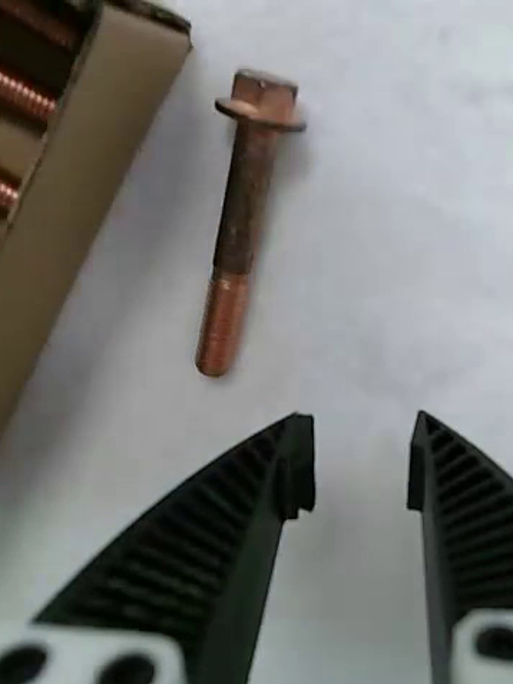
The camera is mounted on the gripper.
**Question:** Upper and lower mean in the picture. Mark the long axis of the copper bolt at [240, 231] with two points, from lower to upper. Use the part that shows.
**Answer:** [215, 378] and [267, 74]

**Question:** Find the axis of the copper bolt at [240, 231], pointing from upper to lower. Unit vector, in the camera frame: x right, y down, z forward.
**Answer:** (-0.17, 0.90, 0.41)

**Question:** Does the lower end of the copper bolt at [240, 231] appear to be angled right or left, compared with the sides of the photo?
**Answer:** left

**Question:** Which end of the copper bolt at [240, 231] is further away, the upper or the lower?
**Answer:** the lower end

